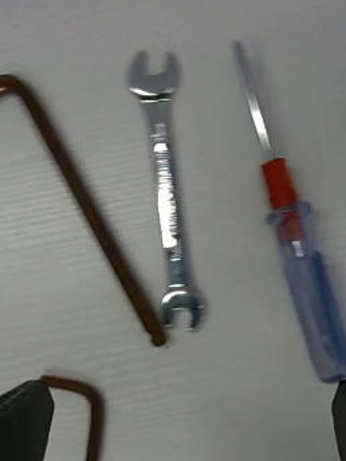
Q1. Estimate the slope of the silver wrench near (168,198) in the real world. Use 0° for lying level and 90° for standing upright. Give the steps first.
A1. Ends: upper (148,50); lower (185,331)
Axis, lower to upper (right, down, forward): (-0.13, -0.98, 0.15)
Up: (-0.20, -0.11, -0.97)
Result: 1 degree.

